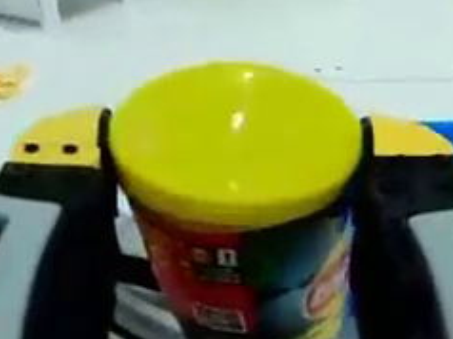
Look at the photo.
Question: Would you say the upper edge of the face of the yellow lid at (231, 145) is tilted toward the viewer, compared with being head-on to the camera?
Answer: No.

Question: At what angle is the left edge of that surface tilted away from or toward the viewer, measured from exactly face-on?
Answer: 2 deg toward the viewer.

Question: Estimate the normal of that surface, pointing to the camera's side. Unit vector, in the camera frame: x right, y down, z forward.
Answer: (0.02, -0.60, -0.80)

